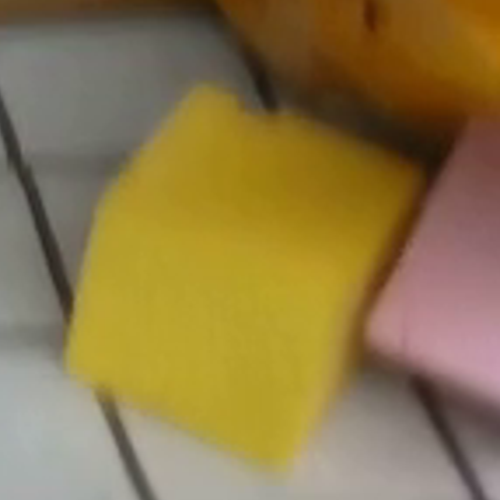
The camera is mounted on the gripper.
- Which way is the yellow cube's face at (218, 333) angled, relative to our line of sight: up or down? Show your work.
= Normal (right, down, forward): x=-0.41, y=0.51, z=-0.75
Result: Down
